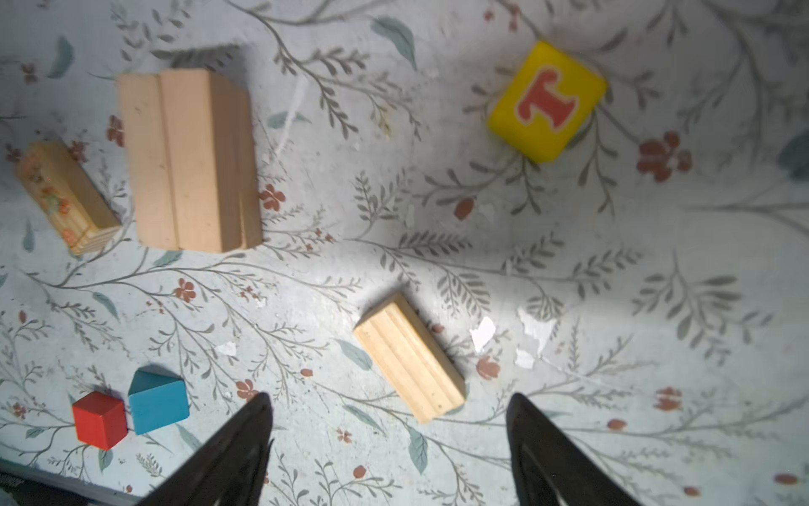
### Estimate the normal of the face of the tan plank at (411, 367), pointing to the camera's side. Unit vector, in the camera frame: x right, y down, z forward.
[-0.16, 0.24, -0.96]

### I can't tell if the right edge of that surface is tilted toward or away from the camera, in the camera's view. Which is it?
Toward the camera.

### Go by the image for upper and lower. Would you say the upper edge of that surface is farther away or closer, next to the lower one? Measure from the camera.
Closer.

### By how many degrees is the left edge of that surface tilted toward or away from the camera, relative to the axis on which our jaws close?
13 degrees away from the camera.

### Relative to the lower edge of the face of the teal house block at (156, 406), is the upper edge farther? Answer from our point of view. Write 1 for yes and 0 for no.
0

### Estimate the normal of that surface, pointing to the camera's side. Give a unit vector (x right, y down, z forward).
[0.57, 0.21, -0.80]

